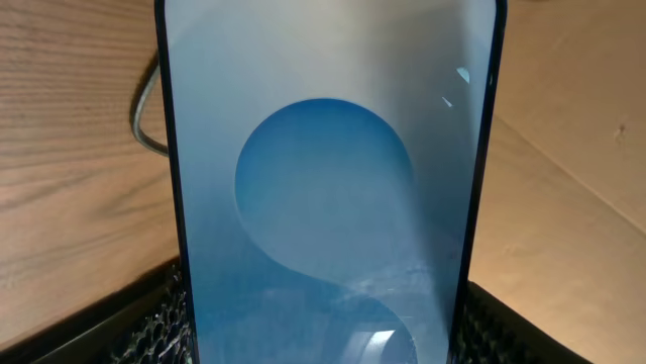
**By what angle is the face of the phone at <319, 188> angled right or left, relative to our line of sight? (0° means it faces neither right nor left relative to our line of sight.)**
1 degree left

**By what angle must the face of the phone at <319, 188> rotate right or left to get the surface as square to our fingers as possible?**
0 degrees

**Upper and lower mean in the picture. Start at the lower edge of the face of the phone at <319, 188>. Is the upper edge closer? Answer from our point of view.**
Yes

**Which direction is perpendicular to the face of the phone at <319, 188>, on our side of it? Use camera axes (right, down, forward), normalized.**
[-0.01, 0.23, -0.97]

